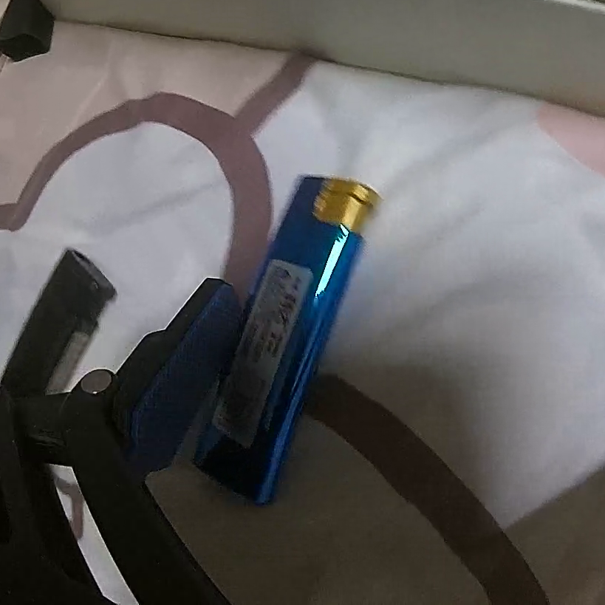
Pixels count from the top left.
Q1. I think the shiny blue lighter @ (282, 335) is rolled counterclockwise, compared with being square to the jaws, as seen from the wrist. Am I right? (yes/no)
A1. No.

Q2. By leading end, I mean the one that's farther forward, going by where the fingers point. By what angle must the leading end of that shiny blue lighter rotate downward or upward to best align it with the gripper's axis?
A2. Turn it 51° down.

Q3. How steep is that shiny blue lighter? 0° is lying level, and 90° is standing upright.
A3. 2°.

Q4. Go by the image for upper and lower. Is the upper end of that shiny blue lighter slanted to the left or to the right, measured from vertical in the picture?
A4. Right.

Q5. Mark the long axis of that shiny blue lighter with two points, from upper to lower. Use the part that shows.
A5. (344, 176) and (229, 494)

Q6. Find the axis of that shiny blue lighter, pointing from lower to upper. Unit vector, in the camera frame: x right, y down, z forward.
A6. [0.36, -0.93, 0.00]

